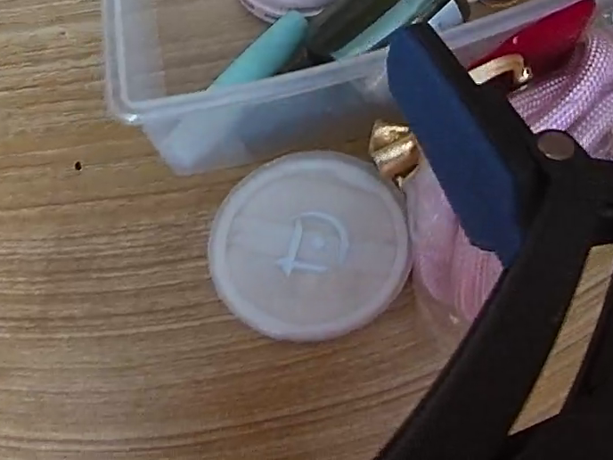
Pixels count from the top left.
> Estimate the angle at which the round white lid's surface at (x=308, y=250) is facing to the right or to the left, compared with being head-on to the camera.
6 degrees to the right
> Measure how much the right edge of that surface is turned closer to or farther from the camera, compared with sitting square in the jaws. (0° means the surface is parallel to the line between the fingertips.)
8 degrees closer to the camera
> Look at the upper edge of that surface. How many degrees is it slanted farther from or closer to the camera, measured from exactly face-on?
8 degrees farther from the camera
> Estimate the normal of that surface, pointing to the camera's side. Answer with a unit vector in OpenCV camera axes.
(0.09, -0.17, -0.98)
